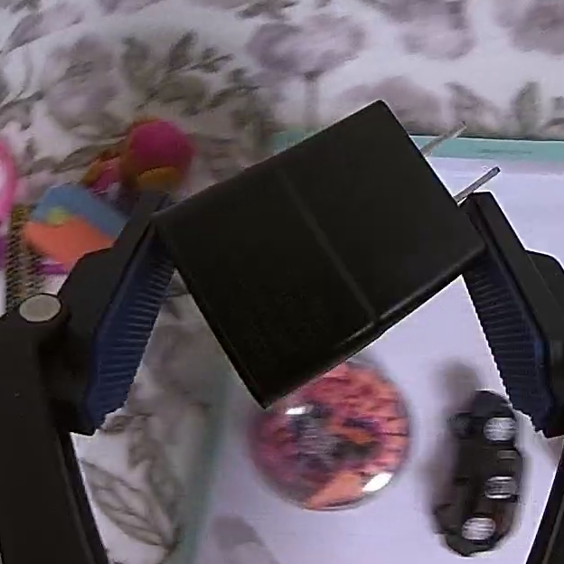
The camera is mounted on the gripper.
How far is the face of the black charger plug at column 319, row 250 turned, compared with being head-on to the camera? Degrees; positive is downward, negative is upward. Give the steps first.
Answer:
Normal (right, down, forward): (-0.07, -0.08, -0.99)
Result: -8
